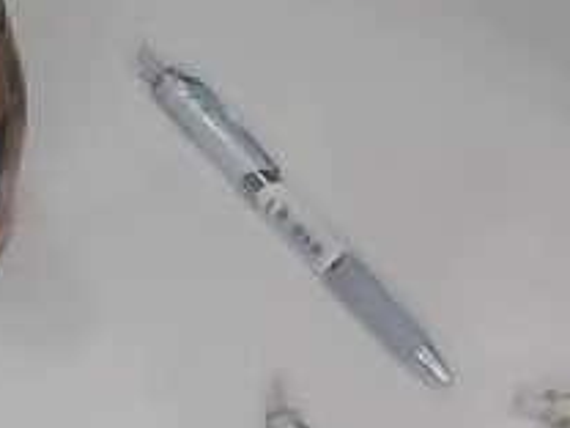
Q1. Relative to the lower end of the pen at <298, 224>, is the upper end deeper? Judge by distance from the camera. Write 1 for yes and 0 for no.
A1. 1

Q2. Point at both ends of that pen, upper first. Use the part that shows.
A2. <141, 50> and <445, 387>

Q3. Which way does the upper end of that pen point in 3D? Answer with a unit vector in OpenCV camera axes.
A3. [-0.68, -0.72, 0.17]

